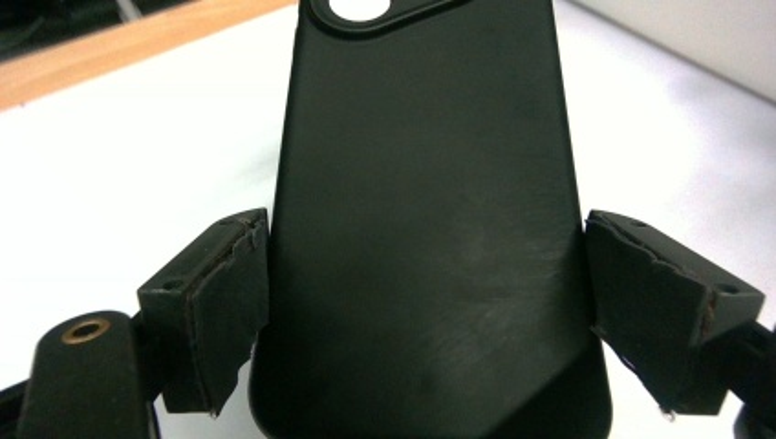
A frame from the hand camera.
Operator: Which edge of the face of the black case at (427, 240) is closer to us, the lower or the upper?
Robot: The lower edge.
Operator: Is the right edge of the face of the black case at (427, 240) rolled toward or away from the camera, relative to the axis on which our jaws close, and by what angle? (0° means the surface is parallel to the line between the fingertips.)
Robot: Away from the camera by 1 deg.
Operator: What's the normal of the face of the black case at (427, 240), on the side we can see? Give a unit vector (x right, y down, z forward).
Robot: x=0.02, y=-0.28, z=-0.96
